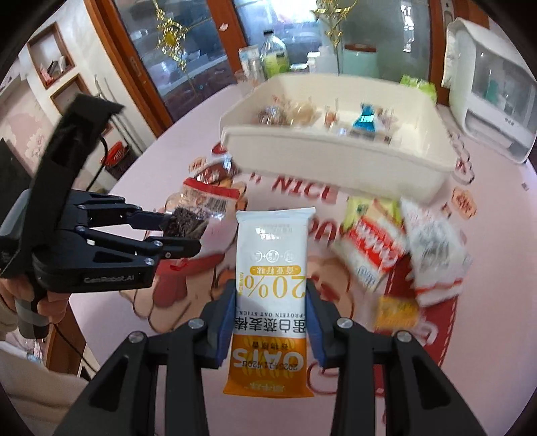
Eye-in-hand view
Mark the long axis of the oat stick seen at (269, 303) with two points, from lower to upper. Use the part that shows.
(265, 398) and (273, 206)
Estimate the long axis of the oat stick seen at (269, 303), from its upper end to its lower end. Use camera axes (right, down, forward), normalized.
(-0.04, 0.91, -0.42)
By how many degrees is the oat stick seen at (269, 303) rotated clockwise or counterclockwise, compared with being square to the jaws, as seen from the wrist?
clockwise by 3°
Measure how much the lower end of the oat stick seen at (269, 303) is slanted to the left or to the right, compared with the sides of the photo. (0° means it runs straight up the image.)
to the left by 2°
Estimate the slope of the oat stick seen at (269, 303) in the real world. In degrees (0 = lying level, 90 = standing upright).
10°
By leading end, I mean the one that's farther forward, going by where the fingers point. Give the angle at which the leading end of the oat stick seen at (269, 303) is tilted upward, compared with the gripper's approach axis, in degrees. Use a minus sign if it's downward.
54
